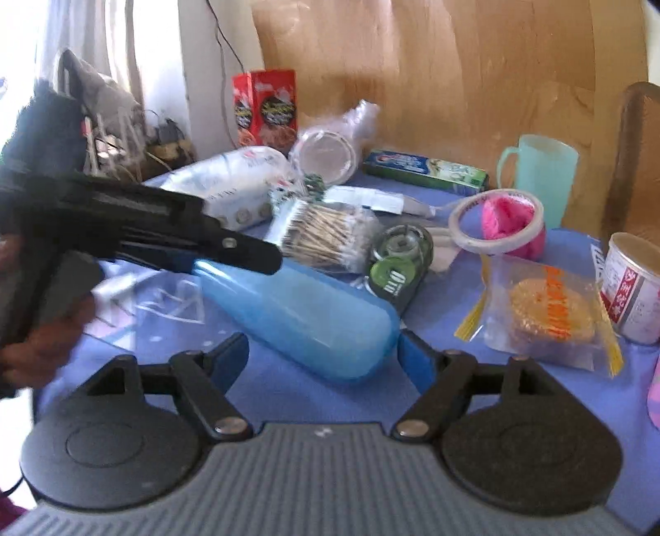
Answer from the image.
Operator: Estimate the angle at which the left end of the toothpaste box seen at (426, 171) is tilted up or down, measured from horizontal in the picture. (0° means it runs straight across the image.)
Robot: up by 14°
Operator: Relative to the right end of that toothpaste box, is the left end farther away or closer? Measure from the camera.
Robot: farther away
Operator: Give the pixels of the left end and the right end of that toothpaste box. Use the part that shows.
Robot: (363, 158) and (487, 188)
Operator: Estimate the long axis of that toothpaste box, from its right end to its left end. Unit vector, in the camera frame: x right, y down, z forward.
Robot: x=-0.74, y=-0.36, z=0.57
